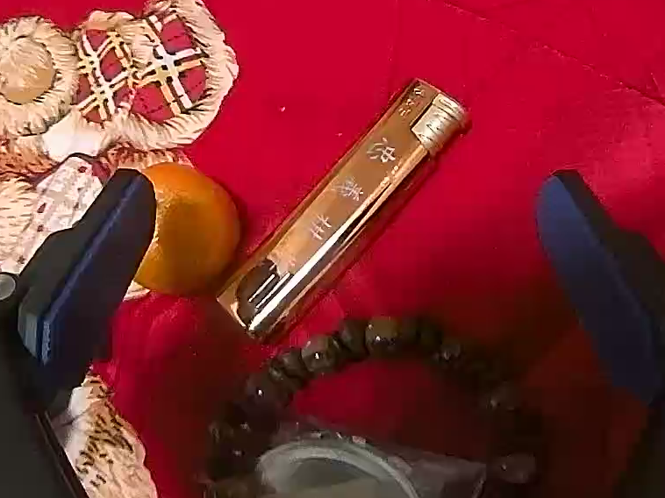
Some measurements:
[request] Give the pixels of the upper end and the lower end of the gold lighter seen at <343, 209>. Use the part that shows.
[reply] <446, 90> and <235, 322>
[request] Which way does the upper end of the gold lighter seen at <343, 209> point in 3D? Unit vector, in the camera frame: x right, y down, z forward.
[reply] (0.67, -0.75, -0.02)
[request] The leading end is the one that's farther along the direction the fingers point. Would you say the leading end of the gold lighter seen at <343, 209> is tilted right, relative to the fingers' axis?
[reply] Yes.
